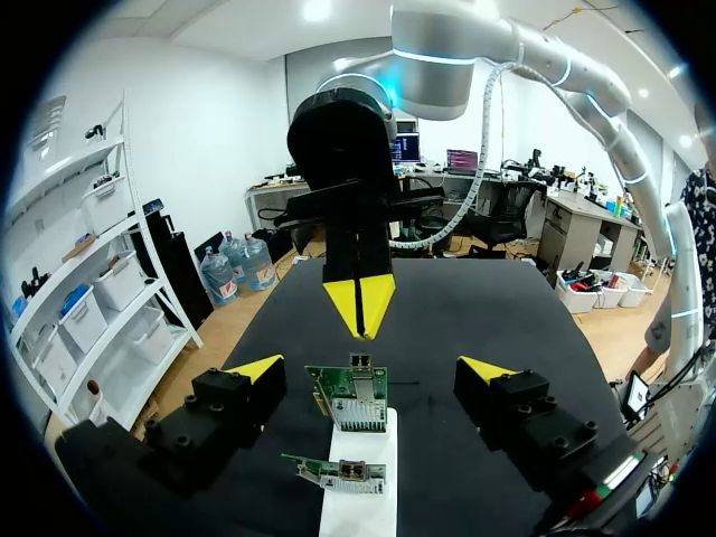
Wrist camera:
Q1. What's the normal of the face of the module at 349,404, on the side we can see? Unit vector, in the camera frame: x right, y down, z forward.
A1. (-0.10, 0.46, -0.88)

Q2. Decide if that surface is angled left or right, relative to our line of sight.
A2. left

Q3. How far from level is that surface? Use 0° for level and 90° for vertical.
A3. 87 deg

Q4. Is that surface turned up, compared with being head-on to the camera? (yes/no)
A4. no

